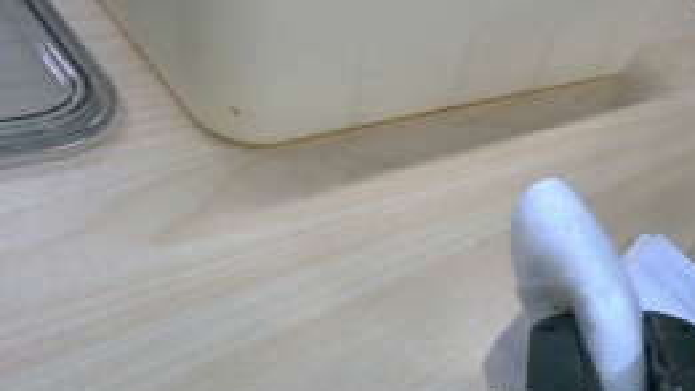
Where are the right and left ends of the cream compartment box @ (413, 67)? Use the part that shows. (651, 43) and (138, 96)
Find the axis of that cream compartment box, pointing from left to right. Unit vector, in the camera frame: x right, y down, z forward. x=0.86, y=-0.26, z=0.43
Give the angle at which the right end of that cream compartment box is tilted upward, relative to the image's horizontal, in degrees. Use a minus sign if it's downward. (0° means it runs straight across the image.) 6
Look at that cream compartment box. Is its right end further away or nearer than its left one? Further away.
